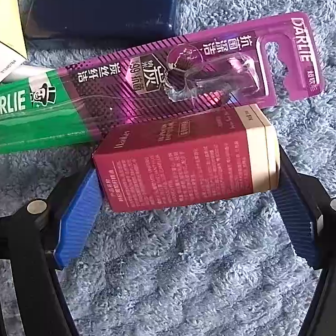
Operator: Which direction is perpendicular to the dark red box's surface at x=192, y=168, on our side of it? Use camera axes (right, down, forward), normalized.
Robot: (-0.11, 0.43, -0.90)
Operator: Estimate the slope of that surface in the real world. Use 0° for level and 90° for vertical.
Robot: 22 degrees.
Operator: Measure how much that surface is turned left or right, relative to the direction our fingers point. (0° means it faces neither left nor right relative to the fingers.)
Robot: 3 degrees left.
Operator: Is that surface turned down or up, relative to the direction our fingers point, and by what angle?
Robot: 7 degrees up.
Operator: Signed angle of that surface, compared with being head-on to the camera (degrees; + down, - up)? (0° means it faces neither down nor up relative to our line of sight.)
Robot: 25
